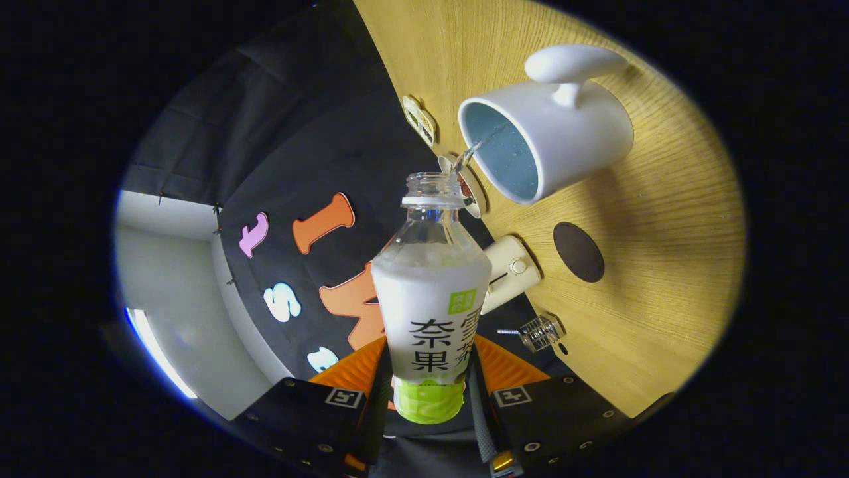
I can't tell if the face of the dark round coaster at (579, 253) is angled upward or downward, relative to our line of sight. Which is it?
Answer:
Down
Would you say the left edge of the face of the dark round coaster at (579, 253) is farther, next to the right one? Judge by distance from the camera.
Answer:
Yes
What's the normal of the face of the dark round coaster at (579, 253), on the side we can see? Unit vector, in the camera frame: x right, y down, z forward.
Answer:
x=-0.87, y=0.49, z=0.03
